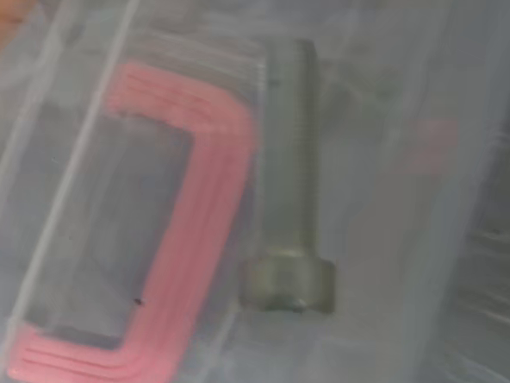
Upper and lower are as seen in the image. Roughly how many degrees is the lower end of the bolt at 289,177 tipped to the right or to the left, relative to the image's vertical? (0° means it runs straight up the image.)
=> 0°.
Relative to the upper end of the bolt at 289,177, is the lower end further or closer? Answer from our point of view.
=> Closer.
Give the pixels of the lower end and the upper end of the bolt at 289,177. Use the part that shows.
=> 289,312 and 288,39
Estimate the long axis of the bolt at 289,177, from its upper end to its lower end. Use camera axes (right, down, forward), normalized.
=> (0.02, 0.93, -0.36)
